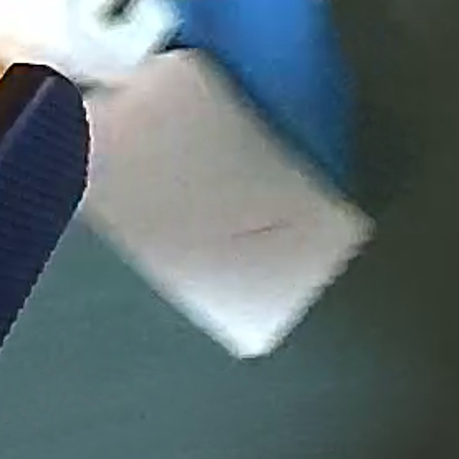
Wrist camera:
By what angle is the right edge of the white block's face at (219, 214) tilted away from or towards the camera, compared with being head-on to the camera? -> Away from the camera by 18 degrees.
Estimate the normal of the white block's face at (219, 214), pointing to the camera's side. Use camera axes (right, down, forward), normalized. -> [0.31, 0.15, -0.94]
